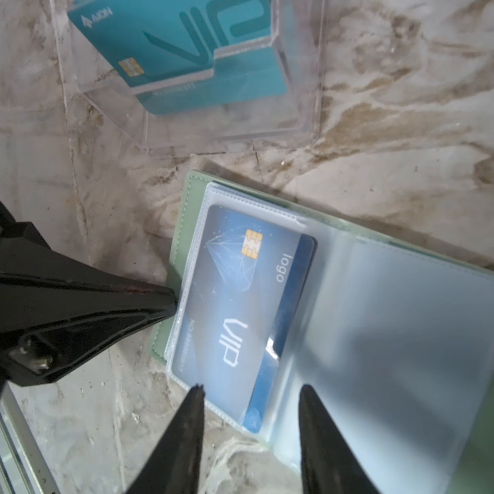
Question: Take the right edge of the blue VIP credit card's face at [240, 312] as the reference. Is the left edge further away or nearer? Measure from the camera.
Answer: further away

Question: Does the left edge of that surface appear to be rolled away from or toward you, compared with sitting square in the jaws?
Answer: away from me

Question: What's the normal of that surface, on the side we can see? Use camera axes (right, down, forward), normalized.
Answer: x=-0.49, y=0.00, z=-0.87

